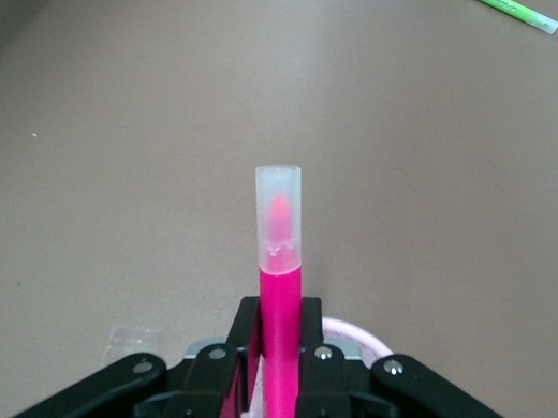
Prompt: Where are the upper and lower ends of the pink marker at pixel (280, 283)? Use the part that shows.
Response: (278, 166) and (282, 417)

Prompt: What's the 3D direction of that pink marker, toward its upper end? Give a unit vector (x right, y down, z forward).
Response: (-0.01, -0.97, -0.23)

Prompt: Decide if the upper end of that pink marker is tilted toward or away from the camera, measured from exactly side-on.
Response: Toward.

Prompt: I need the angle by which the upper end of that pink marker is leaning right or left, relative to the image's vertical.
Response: Left by 1°.

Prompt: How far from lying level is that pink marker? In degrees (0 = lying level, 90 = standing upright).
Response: 43°.

